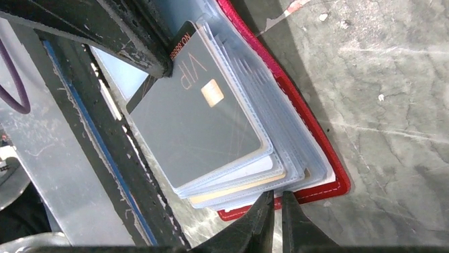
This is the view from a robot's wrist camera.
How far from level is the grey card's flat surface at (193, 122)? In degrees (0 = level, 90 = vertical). 3°
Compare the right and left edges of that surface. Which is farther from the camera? Left
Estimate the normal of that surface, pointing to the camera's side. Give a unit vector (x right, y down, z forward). (-0.68, 0.33, -0.65)
